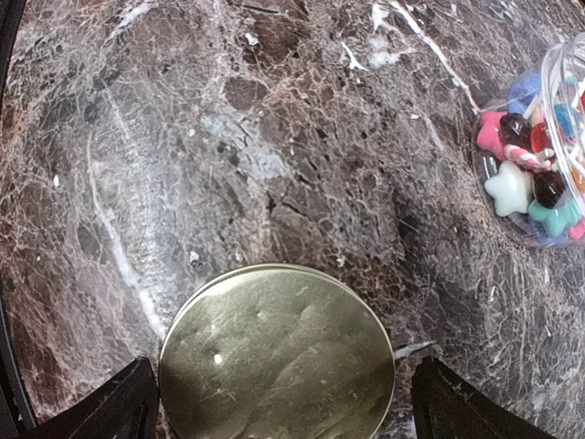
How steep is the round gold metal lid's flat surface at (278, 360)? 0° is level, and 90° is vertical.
1 deg
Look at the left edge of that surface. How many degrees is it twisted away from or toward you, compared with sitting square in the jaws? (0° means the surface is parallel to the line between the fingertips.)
5 deg toward me
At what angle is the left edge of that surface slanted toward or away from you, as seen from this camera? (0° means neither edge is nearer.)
4 deg toward me
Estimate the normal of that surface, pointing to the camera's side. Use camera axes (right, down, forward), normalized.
(0.11, -0.13, -0.98)
